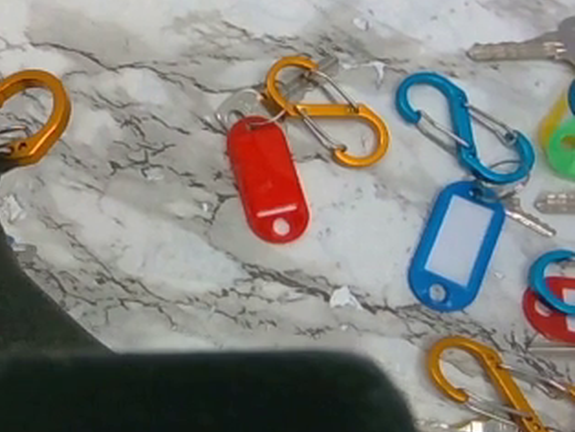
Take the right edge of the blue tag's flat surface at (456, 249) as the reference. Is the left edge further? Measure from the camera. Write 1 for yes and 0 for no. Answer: 0
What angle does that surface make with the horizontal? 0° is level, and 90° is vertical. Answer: 2 deg
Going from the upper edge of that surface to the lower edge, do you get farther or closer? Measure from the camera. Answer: closer
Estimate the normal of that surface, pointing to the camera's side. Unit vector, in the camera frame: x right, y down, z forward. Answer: [0.19, -0.20, -0.96]
